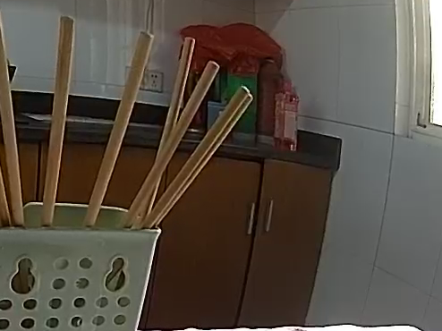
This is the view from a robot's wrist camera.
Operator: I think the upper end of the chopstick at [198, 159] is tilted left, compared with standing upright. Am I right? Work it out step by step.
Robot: Ends: upper [248, 89]; lower [147, 229]
Axis, lower to upper (right, down, forward): x=0.62, y=-0.78, z=-0.11
Up: x=0.15, y=-0.99, z=-0.06
Result: No.
